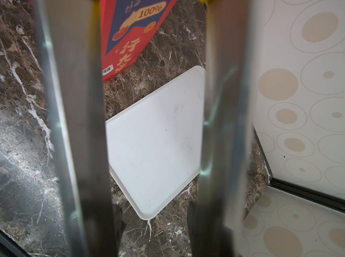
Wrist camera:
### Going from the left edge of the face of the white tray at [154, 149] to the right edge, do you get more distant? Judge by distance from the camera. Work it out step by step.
Normal (right, down, forward): (0.51, 0.04, -0.86)
Result: Yes.

